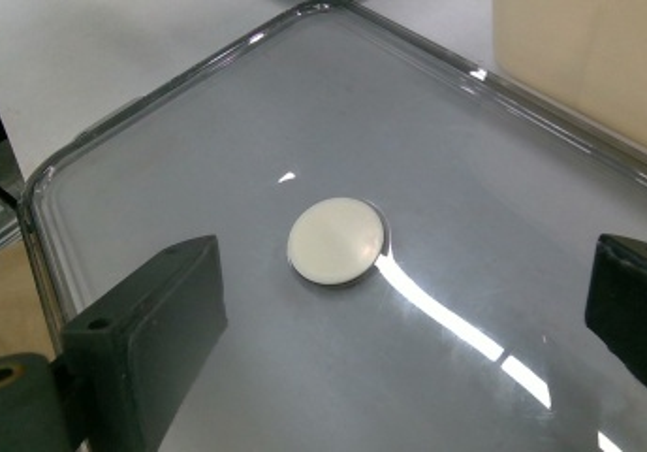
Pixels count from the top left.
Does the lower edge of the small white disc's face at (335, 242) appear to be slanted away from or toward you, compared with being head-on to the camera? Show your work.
Normal (right, down, forward): (-0.28, -0.50, -0.82)
Result: Toward
